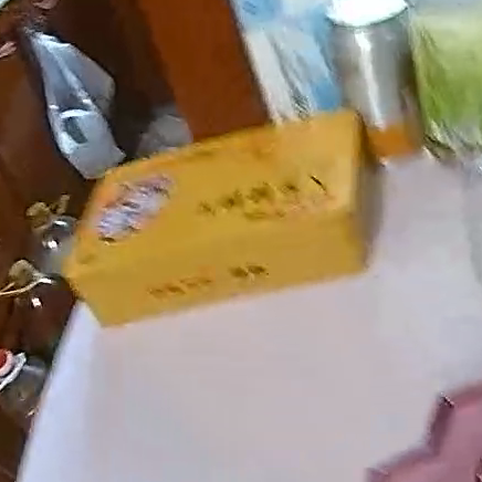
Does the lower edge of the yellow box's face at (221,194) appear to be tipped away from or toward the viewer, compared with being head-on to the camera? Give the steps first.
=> Normal (right, down, forward): (-0.34, -0.70, -0.63)
Result: toward
